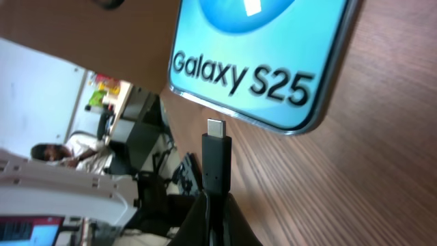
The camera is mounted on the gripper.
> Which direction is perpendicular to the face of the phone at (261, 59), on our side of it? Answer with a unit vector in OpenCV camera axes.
(-0.69, 0.00, -0.72)
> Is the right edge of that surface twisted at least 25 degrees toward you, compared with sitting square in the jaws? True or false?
True
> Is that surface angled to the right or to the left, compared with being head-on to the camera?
Left
